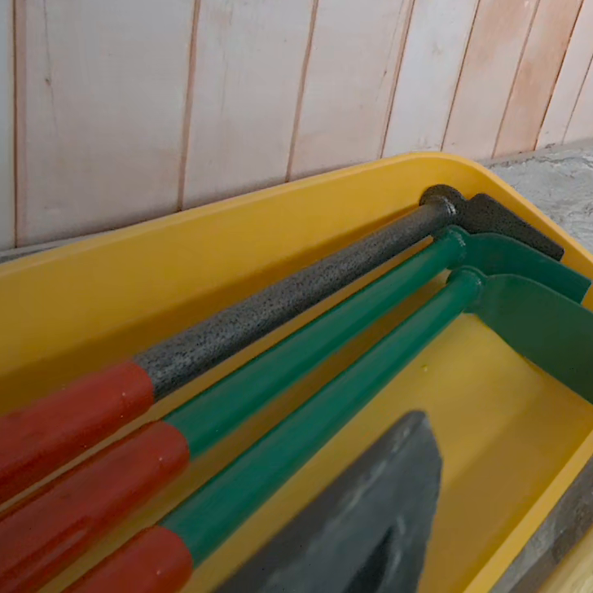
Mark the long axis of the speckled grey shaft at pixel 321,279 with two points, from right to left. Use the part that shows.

454,204 and 145,379

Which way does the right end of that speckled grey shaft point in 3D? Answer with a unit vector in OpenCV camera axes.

x=0.67, y=-0.37, z=0.64

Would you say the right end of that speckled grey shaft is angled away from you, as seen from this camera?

yes

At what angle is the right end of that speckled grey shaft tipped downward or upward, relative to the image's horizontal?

up by 30 degrees

